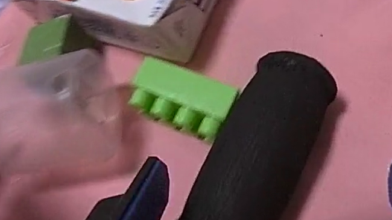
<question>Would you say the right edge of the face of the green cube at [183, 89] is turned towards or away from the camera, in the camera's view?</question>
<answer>Towards.</answer>
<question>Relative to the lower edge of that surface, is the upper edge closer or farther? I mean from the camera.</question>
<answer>Farther.</answer>
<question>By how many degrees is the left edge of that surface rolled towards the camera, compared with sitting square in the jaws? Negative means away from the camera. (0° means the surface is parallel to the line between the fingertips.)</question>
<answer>-5</answer>
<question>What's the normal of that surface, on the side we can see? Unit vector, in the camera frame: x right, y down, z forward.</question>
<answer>[-0.28, -0.26, -0.93]</answer>
